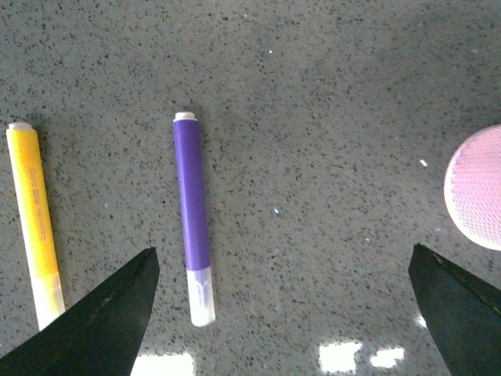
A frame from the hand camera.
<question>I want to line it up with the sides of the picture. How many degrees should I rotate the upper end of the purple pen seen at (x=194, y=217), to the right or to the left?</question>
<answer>turn it right by 6°</answer>
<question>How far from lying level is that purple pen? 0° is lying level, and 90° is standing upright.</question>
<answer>1°</answer>
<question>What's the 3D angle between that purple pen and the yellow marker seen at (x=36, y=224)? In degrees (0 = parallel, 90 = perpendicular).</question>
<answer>1°</answer>
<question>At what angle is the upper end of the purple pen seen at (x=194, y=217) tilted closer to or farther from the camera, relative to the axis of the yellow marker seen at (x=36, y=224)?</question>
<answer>0°</answer>
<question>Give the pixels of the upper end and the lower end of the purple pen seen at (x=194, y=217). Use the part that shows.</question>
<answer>(x=183, y=112) and (x=205, y=325)</answer>
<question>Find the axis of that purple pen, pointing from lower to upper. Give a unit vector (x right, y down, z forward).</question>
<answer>x=-0.10, y=-1.00, z=-0.01</answer>
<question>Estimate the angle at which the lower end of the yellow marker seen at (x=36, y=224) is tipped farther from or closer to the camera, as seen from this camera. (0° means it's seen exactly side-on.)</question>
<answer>farther by 3°</answer>
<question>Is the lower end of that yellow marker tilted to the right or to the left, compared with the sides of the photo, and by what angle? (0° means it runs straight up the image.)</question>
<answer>right by 8°</answer>
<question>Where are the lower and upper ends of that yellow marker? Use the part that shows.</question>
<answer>(x=51, y=326) and (x=21, y=122)</answer>
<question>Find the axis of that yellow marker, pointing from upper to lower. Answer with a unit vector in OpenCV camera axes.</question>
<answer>x=0.12, y=0.99, z=0.02</answer>
